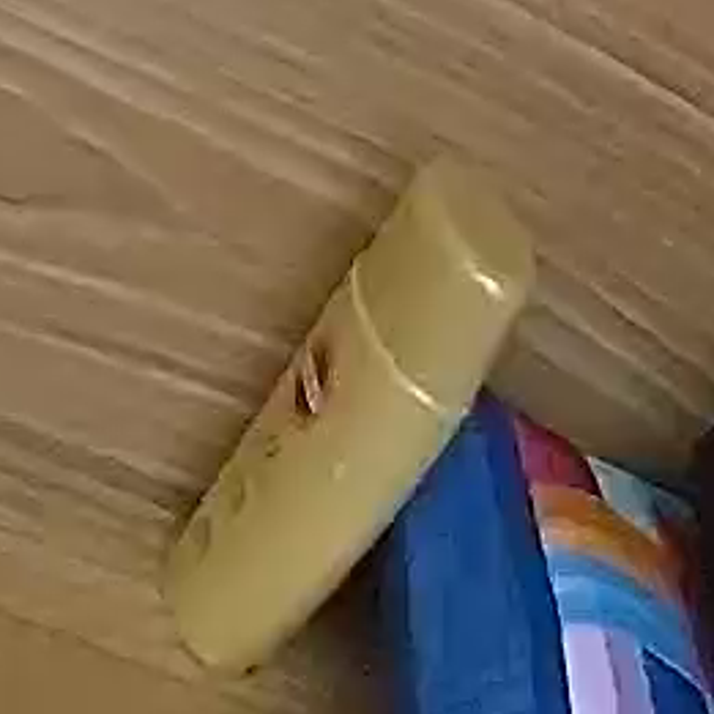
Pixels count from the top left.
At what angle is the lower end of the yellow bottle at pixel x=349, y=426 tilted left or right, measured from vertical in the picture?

33° left

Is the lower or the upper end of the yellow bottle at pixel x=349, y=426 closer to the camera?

upper

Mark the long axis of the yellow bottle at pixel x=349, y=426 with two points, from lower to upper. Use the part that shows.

x=188, y=655 and x=495, y=188

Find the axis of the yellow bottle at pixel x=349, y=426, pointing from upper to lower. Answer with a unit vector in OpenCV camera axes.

(-0.50, 0.74, 0.44)

